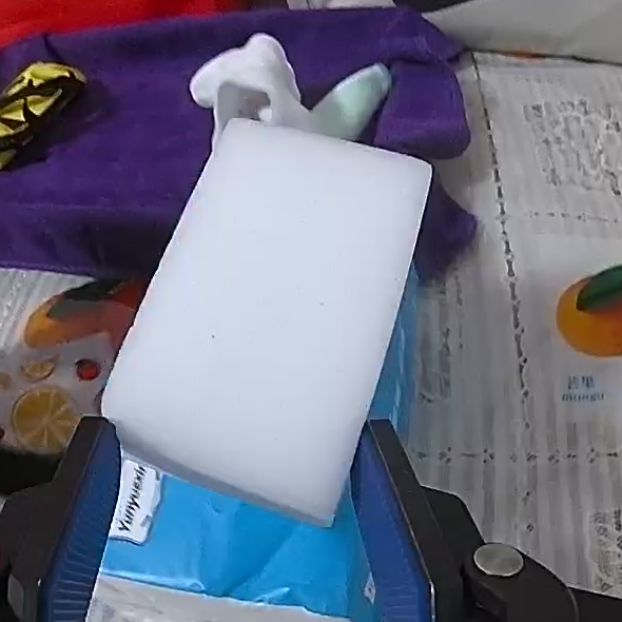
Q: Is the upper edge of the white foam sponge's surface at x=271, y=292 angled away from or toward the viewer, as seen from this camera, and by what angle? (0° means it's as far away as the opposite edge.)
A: away from the viewer by 32 degrees
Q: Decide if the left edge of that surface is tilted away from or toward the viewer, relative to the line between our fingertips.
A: away from the viewer
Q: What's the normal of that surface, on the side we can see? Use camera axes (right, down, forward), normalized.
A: (-0.05, -0.51, -0.86)
